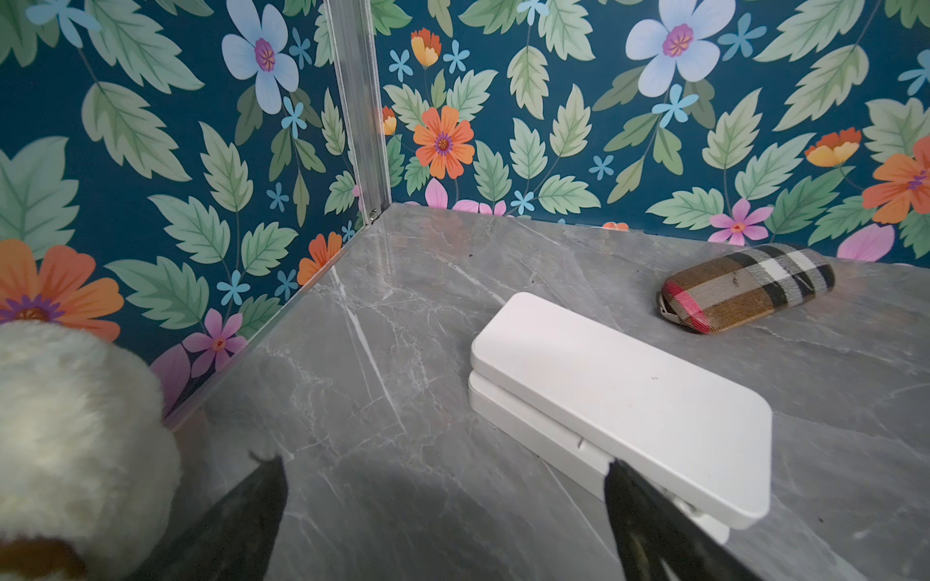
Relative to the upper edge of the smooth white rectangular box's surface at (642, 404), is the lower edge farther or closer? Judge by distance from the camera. Closer
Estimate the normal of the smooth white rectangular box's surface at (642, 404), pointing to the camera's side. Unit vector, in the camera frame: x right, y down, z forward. [0.00, -0.75, -0.66]
